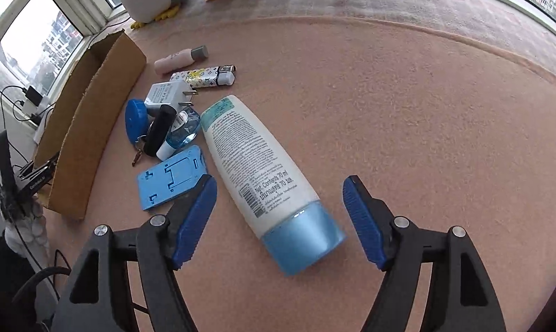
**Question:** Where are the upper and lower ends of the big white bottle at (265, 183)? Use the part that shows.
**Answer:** (217, 102) and (317, 260)

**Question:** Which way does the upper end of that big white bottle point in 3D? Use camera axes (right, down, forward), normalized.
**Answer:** x=-0.52, y=-0.77, z=0.37

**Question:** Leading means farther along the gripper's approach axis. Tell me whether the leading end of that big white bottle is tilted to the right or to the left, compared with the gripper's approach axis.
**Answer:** To the left

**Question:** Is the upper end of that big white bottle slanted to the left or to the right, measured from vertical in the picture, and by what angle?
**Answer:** To the left by 32°

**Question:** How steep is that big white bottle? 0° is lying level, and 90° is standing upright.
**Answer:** 1°

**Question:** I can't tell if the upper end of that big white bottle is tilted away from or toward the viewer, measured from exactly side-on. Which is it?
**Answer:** Away from the viewer

